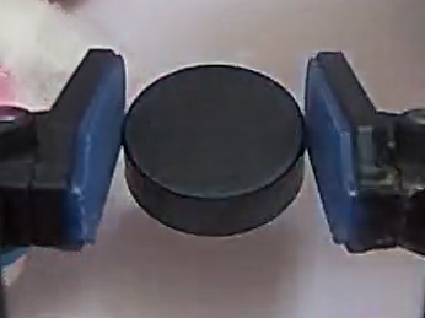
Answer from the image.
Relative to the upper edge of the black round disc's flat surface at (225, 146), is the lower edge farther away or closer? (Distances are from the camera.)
closer
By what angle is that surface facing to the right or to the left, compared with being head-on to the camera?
1 degree left
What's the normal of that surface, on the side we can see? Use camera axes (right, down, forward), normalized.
[-0.03, -0.70, -0.71]
